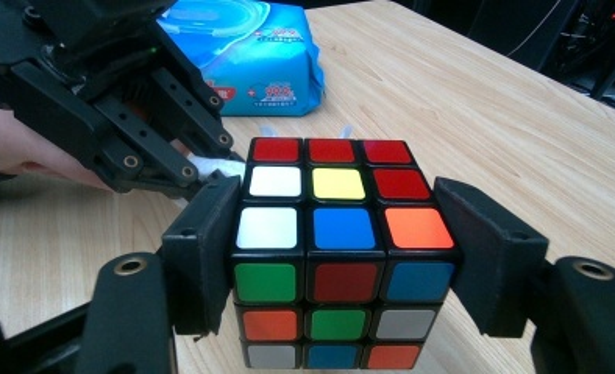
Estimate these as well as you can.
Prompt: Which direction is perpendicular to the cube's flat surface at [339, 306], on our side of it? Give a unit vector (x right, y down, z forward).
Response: [0.04, 0.58, -0.82]

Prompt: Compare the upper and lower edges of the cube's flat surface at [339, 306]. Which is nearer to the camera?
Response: upper

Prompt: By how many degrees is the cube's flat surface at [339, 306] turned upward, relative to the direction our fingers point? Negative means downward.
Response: -17

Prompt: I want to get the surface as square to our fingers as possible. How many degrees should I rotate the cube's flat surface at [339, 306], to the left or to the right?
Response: turn it 2 degrees left

